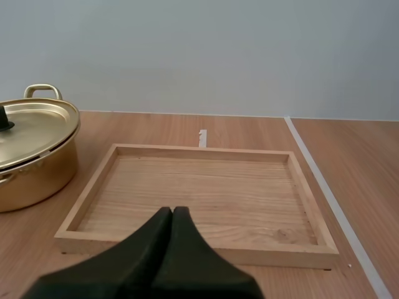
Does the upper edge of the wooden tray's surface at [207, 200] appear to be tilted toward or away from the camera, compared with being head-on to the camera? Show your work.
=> Normal (right, down, forward): (0.02, -0.82, -0.57)
Result: away from the camera
